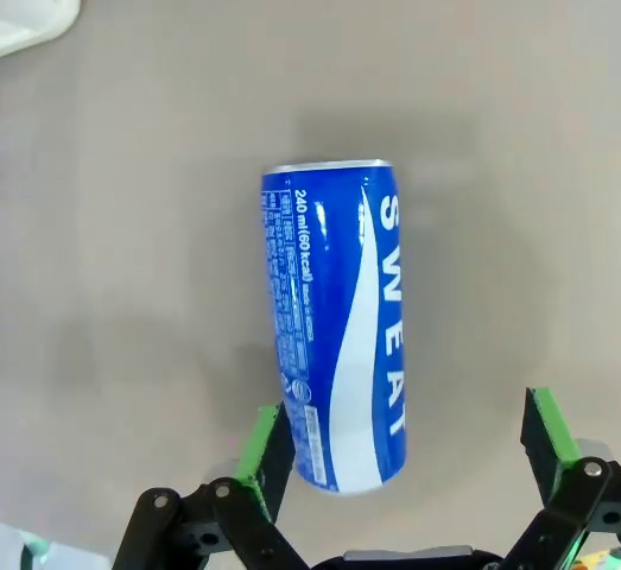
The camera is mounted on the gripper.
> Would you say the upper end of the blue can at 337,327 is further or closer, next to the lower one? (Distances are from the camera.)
closer
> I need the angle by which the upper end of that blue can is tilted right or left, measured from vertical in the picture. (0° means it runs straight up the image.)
5° left
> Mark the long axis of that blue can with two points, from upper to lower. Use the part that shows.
326,162 and 354,493
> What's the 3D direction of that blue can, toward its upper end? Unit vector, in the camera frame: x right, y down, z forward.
x=-0.09, y=-0.97, z=-0.22
